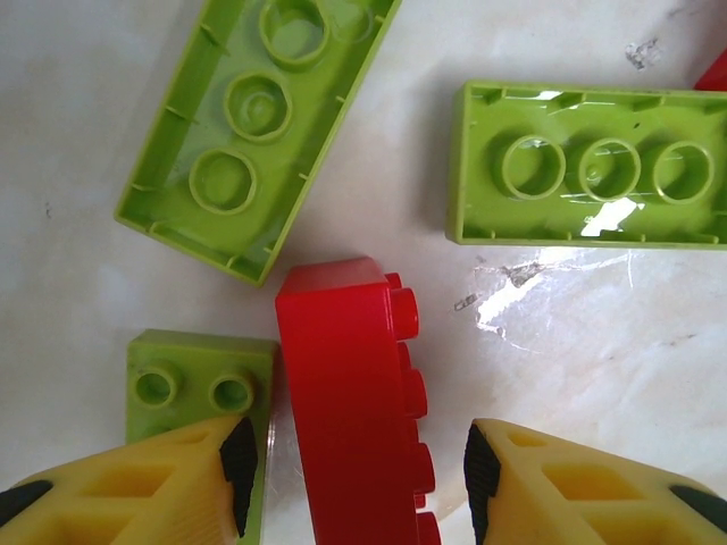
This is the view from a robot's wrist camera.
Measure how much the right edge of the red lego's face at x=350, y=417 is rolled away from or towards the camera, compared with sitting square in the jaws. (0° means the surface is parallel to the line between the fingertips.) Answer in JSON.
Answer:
{"direction": "away", "degrees": 2}
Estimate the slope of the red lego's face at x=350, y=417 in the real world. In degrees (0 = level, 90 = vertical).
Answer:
2°
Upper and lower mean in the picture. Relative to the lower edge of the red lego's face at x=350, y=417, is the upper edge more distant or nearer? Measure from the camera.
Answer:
nearer
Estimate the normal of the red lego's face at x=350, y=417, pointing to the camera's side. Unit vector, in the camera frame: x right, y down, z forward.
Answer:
x=0.05, y=0.17, z=-0.98
